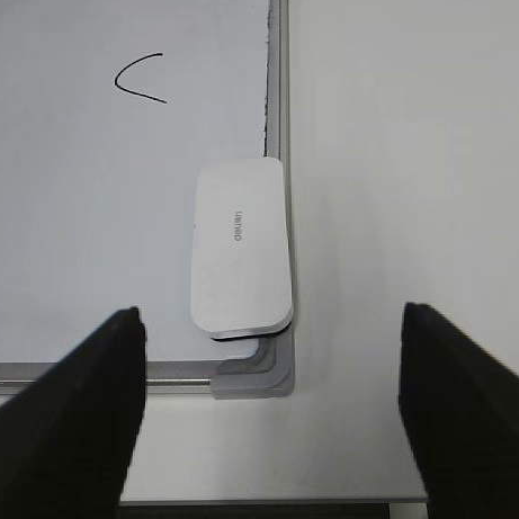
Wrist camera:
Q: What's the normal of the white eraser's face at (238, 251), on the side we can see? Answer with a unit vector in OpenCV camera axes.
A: x=-0.13, y=-0.56, z=-0.82
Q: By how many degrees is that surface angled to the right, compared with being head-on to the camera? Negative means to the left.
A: -11
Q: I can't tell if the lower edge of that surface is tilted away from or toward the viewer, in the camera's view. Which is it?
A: toward
